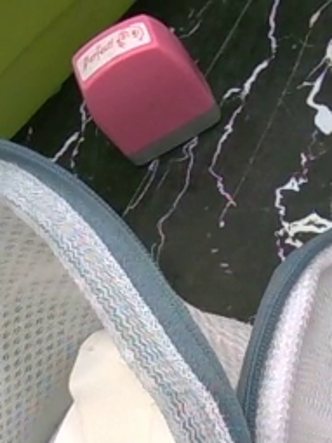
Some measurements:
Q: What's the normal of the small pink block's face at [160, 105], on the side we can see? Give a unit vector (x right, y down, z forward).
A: [0.29, 0.74, -0.60]
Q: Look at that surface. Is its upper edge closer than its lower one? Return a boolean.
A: True
